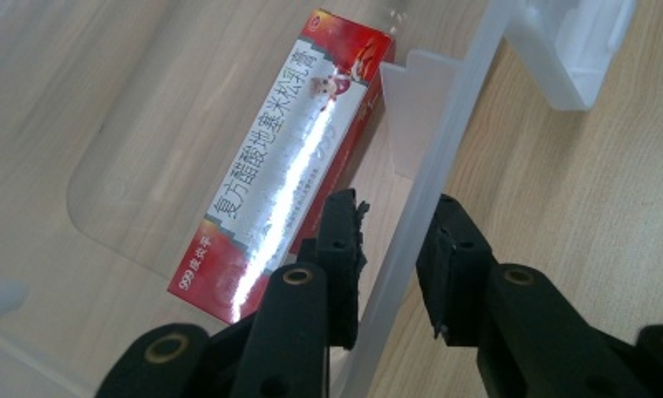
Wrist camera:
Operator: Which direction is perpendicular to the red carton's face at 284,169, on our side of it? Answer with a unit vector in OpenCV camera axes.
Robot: x=-0.16, y=-0.18, z=-0.97
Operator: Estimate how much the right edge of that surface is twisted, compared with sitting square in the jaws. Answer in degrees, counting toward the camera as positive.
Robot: 6
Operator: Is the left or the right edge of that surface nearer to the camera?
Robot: Right.
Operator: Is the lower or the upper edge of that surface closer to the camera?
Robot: Lower.
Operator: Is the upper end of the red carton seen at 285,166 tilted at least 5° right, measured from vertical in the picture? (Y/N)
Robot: Y
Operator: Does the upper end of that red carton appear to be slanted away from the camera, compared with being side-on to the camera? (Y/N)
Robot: Y
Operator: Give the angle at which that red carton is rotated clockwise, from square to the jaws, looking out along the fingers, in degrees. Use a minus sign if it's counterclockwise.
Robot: 28
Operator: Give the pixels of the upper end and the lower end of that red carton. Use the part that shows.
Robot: 362,19 and 209,313
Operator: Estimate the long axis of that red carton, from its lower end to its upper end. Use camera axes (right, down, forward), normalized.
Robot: x=0.44, y=-0.89, z=0.09
